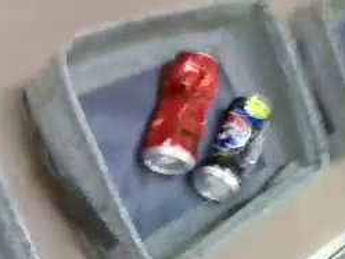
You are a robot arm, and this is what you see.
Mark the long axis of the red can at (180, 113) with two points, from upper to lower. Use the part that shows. (200, 52) and (163, 174)
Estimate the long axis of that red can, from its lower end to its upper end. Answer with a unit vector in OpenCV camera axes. [0.22, -0.84, 0.50]
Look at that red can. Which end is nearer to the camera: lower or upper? the lower end
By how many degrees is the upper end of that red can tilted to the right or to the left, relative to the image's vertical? 17 deg to the right
